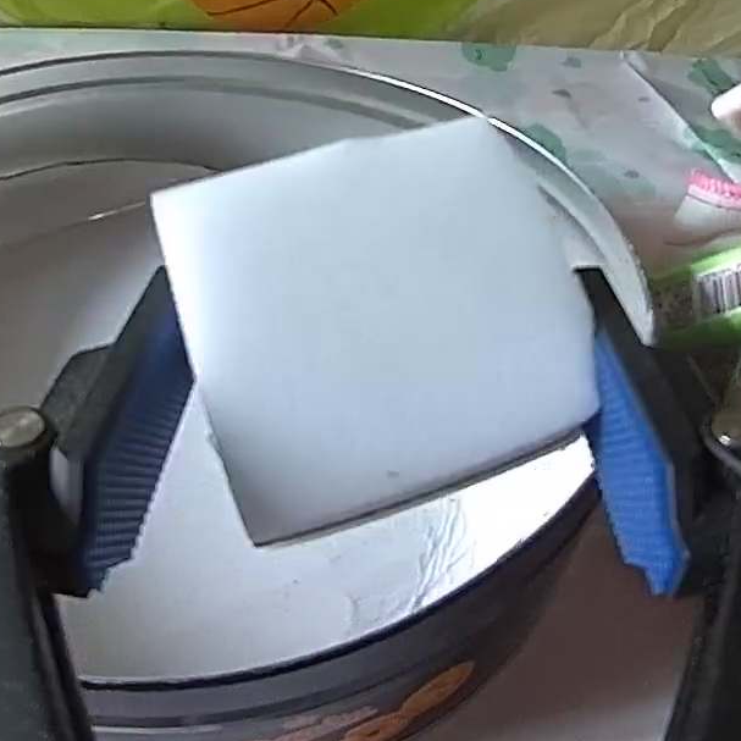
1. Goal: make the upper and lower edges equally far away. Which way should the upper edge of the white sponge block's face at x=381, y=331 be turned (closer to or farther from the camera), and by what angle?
turn it closer to the camera by 19°
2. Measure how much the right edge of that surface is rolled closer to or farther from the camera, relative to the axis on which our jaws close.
farther by 4°
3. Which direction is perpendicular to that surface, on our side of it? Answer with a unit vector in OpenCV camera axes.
(0.08, -0.27, -0.96)
